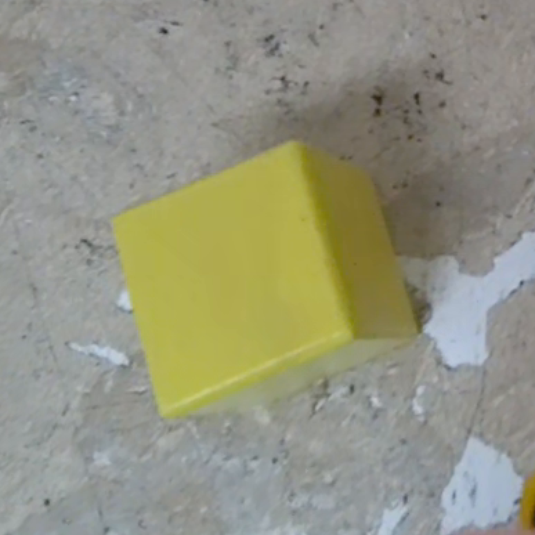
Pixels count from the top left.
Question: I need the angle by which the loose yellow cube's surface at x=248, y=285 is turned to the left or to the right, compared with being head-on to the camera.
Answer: 27 degrees to the left

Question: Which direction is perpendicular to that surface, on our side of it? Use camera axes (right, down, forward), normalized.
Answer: [-0.45, -0.05, -0.89]

